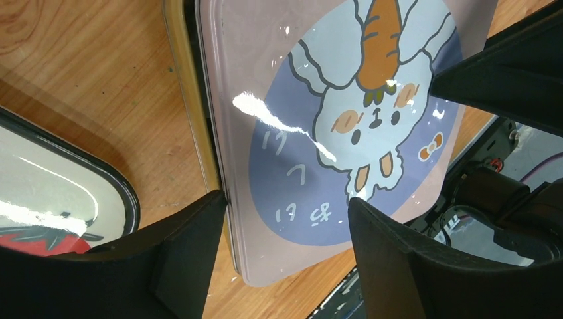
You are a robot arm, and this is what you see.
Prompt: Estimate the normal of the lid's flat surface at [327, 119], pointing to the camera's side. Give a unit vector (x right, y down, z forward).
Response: (0.45, 0.45, -0.77)

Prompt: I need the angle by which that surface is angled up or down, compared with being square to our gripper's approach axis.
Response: 20 degrees up.

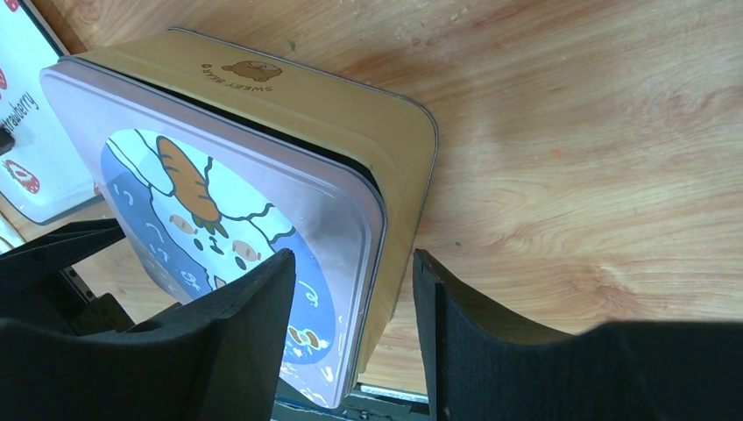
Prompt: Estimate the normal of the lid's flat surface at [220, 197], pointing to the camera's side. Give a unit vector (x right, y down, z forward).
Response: (-0.46, 0.59, -0.66)

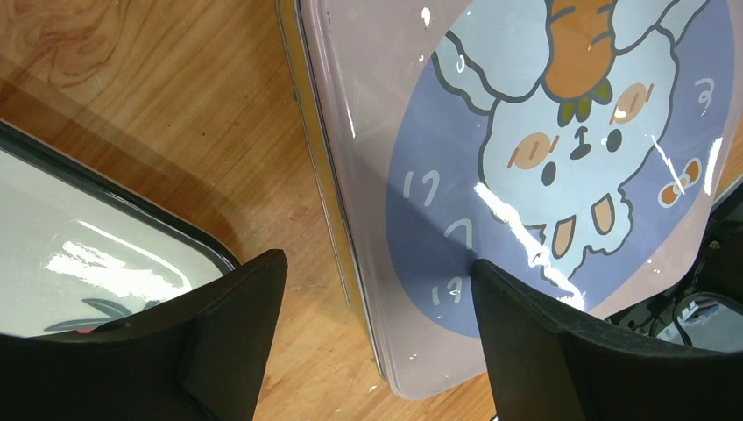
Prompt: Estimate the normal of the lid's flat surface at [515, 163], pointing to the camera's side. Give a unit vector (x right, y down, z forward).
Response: (0.33, 0.42, -0.84)

